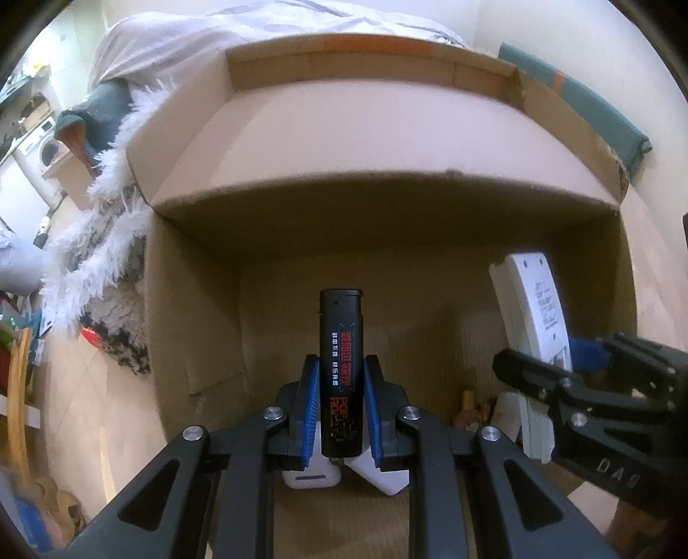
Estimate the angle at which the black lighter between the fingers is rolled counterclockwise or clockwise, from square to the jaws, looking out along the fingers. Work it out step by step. Ends: upper <341, 289>; lower <340, 458>
Axis, lower to upper (right, down, forward): [0.00, -0.96, 0.26]
Fingers: [-0.02, -0.22, 0.98]
Result: 0 deg
